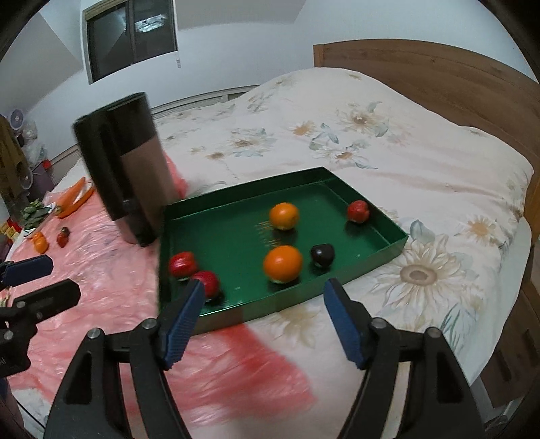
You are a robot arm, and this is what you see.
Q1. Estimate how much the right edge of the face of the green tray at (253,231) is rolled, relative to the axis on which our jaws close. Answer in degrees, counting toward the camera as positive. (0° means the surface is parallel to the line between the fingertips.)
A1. 5

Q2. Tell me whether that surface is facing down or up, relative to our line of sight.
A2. up

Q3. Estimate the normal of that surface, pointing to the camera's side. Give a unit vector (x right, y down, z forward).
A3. x=-0.07, y=-0.78, z=-0.62

